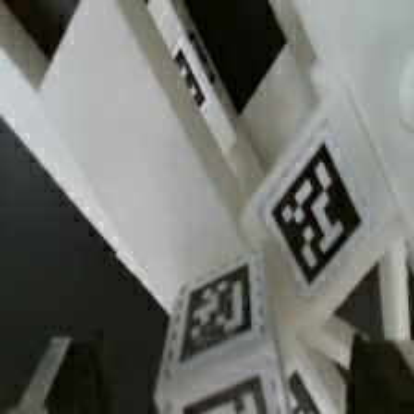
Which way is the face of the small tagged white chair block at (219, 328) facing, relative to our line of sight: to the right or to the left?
left

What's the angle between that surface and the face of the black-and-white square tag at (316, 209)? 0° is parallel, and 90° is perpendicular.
89 degrees

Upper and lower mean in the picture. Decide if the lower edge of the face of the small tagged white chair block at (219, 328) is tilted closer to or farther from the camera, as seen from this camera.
closer

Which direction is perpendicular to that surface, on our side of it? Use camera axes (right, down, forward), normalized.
x=-0.33, y=-0.88, z=-0.34

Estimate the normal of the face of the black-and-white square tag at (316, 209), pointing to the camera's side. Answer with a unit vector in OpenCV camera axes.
x=-0.09, y=0.37, z=-0.92

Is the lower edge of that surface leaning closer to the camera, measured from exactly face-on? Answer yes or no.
no

